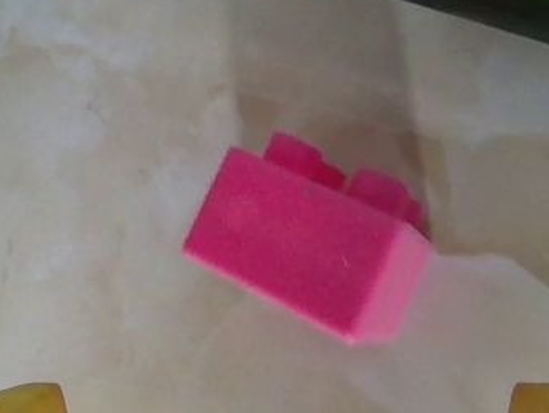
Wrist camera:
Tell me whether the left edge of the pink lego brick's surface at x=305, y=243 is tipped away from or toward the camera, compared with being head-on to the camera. away
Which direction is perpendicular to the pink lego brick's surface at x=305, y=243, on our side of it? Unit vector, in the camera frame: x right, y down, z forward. (-0.36, -0.18, -0.91)
